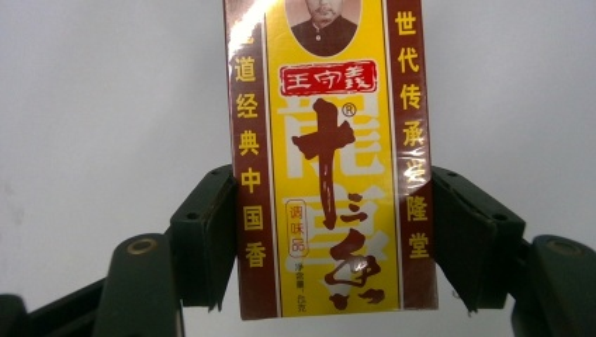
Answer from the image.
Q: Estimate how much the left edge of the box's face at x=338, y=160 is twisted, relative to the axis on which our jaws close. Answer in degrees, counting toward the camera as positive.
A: -2
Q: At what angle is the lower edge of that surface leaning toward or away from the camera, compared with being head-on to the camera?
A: toward by 2°
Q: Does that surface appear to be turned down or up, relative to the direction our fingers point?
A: up
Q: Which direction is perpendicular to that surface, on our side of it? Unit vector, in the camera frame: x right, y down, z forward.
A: [-0.03, -0.01, -1.00]
